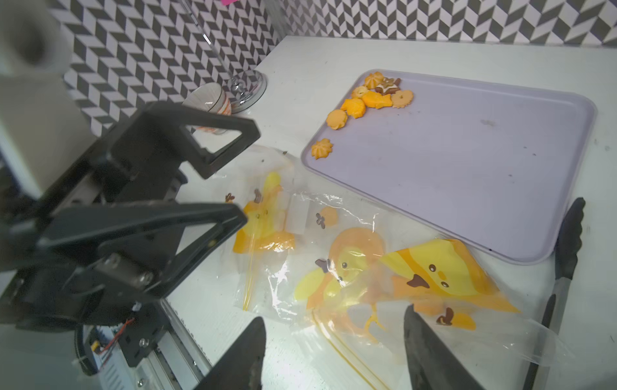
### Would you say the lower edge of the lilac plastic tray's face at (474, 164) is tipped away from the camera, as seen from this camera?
No.

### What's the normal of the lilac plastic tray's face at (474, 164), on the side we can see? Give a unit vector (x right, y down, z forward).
x=-0.28, y=-0.53, z=-0.80

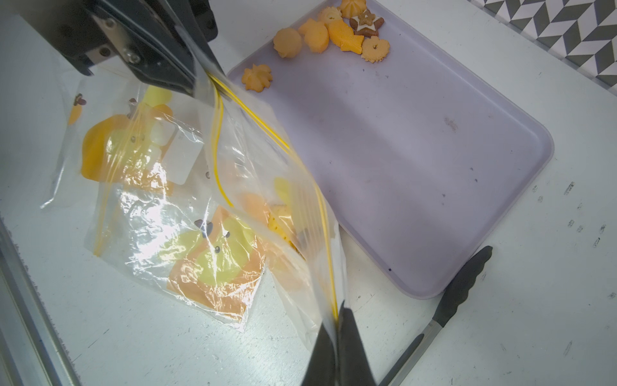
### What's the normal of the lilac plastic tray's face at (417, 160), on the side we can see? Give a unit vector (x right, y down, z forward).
x=-0.04, y=-0.33, z=-0.94

